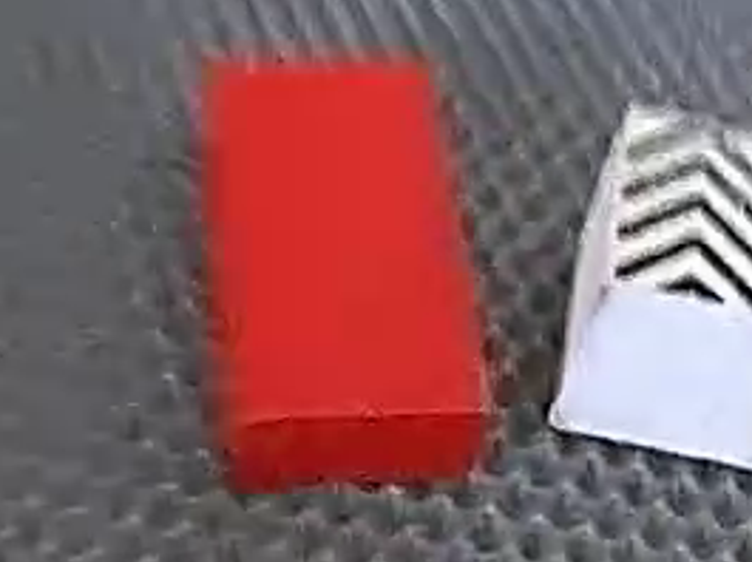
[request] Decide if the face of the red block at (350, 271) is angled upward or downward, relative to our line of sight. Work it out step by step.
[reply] Normal (right, down, forward): [0.10, -0.59, -0.80]
Result: Up
